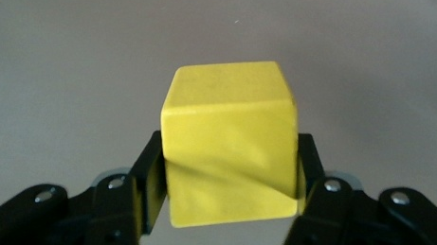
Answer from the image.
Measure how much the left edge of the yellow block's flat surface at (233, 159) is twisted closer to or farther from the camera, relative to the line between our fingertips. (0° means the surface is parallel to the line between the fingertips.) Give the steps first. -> Normal (right, down, forward): x=-0.08, y=0.37, z=-0.93
Line between the fingertips: x=0.99, y=0.00, z=-0.10
Result: Closer by 1 degree.
